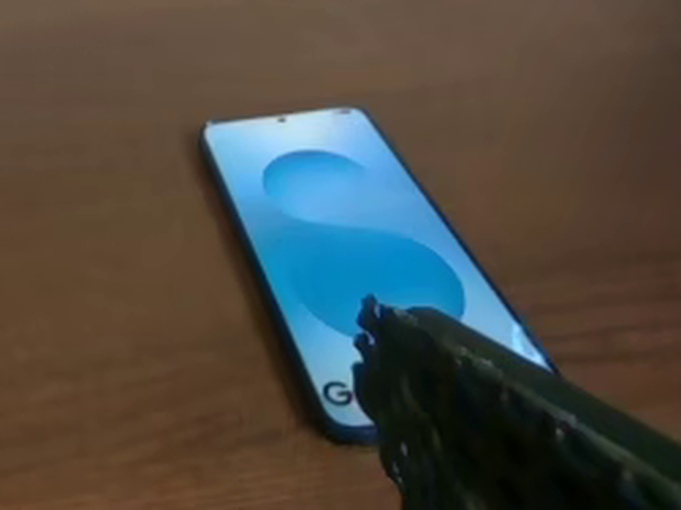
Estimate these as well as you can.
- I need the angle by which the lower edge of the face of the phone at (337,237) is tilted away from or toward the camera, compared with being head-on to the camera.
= toward by 47 degrees
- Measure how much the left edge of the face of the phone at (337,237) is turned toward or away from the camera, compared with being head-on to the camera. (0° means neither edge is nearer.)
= toward by 9 degrees
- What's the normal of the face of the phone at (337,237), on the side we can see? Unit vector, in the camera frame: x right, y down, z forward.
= x=0.11, y=-0.71, z=-0.69
